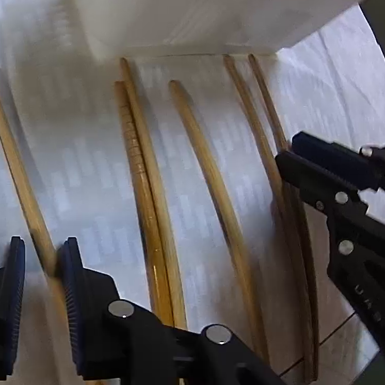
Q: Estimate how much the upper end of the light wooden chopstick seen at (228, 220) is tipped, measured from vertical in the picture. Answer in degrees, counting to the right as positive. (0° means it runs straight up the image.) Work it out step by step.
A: Ends: upper (169, 81); lower (263, 364)
Result: -18
